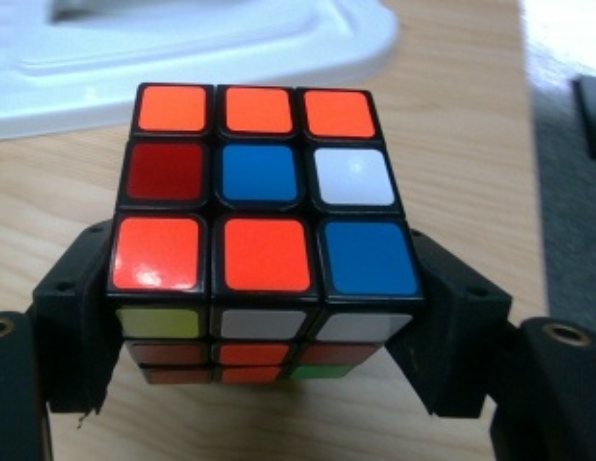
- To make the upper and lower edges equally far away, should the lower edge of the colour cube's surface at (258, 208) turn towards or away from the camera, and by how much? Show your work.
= Normal (right, down, forward): x=0.19, y=-0.51, z=-0.84
Result: Turn it 34° away from the camera
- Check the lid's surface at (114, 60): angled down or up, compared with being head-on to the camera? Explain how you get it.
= Normal (right, down, forward): x=0.16, y=-0.53, z=-0.83
Result: Up
